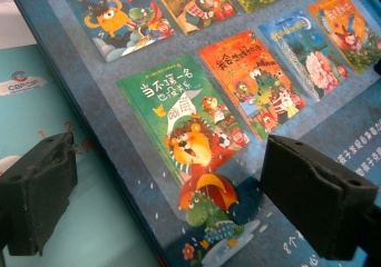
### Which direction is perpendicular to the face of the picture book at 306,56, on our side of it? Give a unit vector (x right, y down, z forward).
x=0.40, y=-0.30, z=-0.87

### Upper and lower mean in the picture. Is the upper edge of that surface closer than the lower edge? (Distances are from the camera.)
no

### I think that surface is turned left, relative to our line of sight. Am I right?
no

